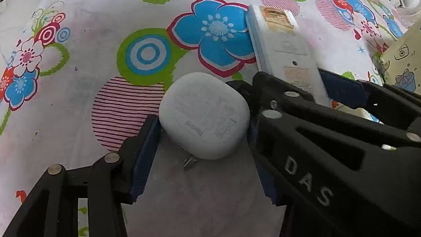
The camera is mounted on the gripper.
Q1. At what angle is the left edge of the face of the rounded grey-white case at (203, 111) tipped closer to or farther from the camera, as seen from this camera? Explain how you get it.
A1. Normal (right, down, forward): (0.05, -0.20, -0.98)
Result: 1 degree closer

